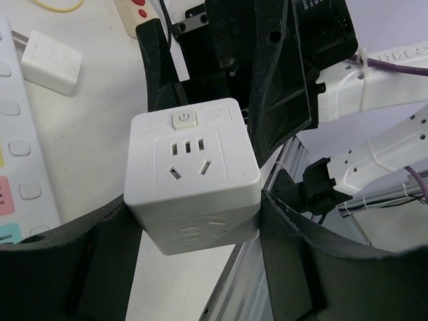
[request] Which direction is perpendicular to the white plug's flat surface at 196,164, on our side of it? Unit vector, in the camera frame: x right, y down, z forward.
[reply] [-0.12, -0.61, -0.79]
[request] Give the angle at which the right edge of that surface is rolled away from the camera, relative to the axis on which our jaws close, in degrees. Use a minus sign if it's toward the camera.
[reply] -7
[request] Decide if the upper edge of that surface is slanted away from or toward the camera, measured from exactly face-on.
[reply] away
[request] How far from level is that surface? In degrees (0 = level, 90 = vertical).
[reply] 51 degrees
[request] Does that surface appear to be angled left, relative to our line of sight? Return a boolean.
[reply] true
